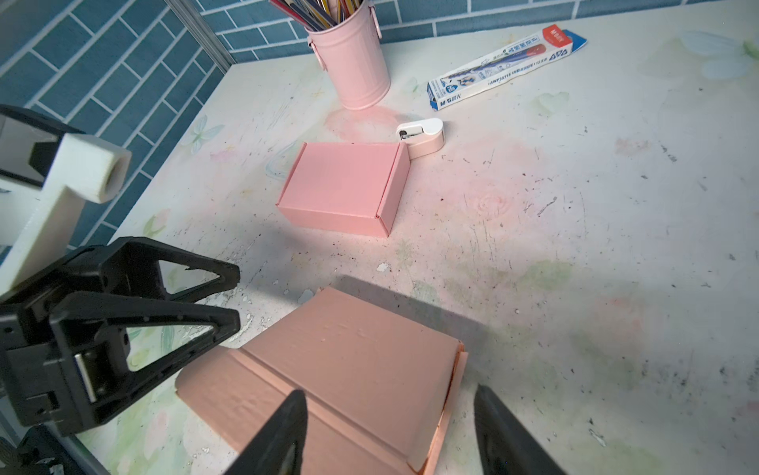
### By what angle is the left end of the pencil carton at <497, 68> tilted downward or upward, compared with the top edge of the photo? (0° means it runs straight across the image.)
25 degrees down

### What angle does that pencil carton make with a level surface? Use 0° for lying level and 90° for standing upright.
0 degrees

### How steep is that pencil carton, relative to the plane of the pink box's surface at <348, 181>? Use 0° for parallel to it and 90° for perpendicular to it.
1 degree

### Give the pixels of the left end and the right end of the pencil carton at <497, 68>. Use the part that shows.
<429, 100> and <585, 28>

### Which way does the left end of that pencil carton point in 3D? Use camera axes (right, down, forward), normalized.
[-0.93, 0.34, 0.17]

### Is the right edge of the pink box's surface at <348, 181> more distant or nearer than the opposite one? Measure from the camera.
nearer

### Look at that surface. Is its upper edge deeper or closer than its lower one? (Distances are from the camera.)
deeper

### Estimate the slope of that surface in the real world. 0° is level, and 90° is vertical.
1 degree

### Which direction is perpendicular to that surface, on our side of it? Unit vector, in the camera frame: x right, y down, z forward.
[-0.31, -0.45, -0.84]

